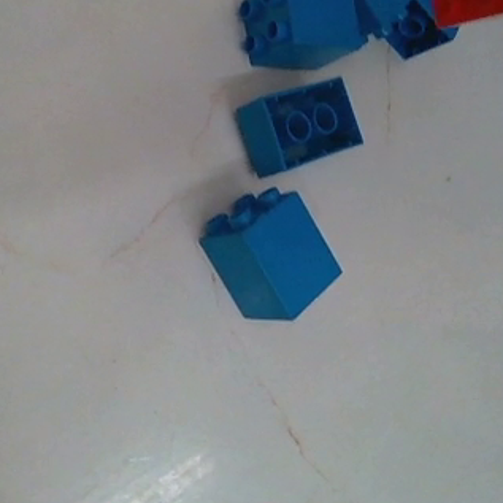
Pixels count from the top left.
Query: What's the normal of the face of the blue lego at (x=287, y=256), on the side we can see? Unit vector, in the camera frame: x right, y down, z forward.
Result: [0.56, -0.06, -0.82]
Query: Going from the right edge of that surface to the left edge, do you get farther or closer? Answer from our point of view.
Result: closer
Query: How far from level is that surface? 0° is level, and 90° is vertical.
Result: 1°
